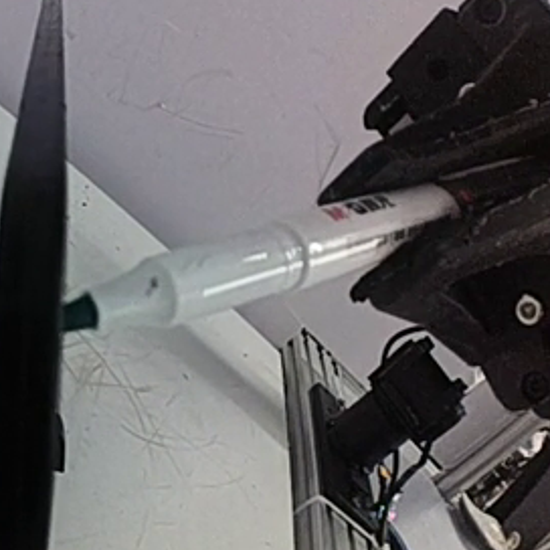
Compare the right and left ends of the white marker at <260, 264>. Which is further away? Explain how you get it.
Ends: right <455, 199>; left <65, 327>
Axis, left to right (right, down, forward): (0.69, -0.23, 0.69)
Result: right
